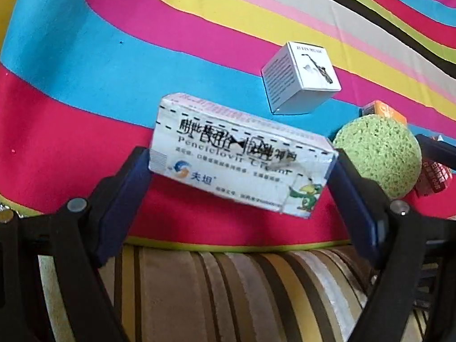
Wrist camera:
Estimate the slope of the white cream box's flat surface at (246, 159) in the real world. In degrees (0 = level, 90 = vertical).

49 degrees.

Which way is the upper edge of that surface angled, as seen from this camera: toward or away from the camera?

Toward the camera.

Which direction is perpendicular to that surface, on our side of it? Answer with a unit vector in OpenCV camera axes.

[-0.14, 0.40, -0.90]

